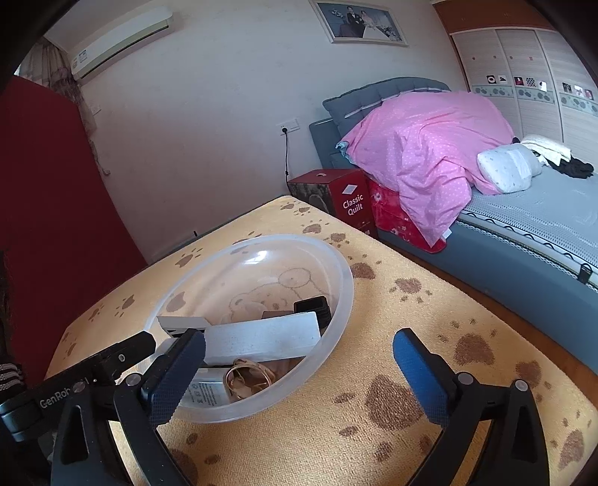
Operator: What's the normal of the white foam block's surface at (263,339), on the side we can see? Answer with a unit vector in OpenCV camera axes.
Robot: x=-0.13, y=-0.77, z=-0.62
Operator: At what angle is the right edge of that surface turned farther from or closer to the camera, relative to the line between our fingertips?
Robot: 8° closer to the camera
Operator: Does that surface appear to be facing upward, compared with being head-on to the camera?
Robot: yes
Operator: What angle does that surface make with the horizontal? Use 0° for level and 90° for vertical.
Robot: 14°
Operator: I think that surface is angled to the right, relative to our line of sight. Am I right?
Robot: no
